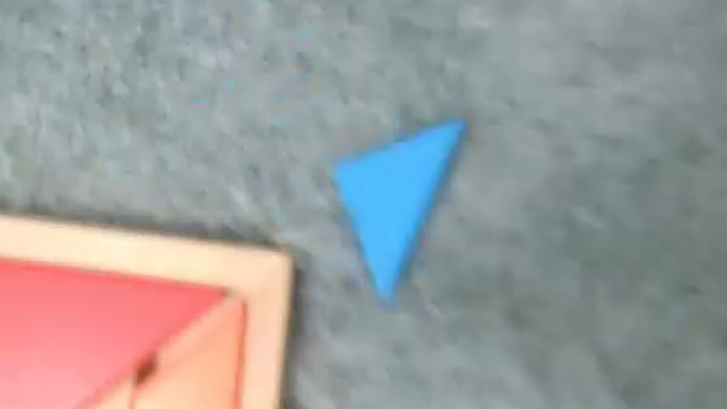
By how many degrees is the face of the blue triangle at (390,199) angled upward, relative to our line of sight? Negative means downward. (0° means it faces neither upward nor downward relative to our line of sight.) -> 3
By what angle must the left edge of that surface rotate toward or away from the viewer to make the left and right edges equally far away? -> turn it toward the viewer by 3°
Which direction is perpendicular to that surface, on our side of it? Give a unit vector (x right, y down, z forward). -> (-0.08, -0.05, -1.00)
